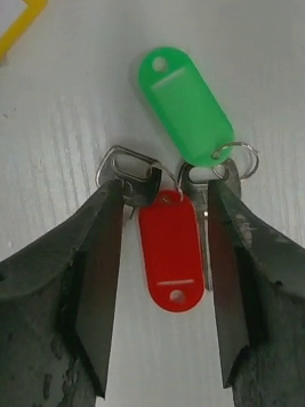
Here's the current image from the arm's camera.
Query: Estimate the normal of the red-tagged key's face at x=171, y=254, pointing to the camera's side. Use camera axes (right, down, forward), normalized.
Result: x=-0.01, y=0.25, z=-0.97
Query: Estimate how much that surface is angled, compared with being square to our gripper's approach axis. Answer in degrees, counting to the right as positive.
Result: 2
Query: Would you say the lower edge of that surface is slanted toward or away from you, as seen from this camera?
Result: away from me
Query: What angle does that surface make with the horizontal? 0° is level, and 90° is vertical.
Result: 1 degree
